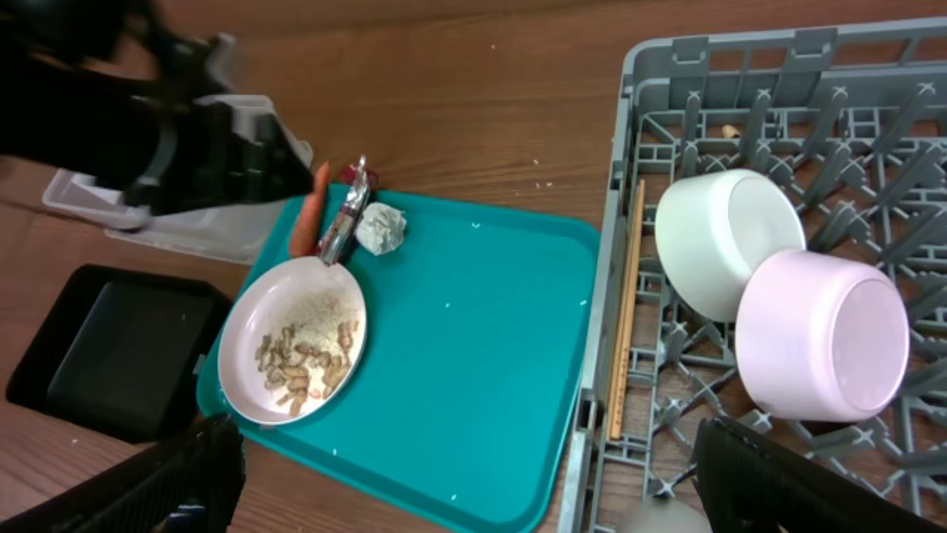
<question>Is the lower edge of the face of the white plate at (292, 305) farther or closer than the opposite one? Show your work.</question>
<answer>Normal (right, down, forward): x=-0.33, y=-0.42, z=-0.84
Result: Closer.</answer>
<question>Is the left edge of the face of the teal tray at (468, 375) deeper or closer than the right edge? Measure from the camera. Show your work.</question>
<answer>Normal (right, down, forward): x=-0.30, y=-0.41, z=-0.86
Result: Deeper.</answer>
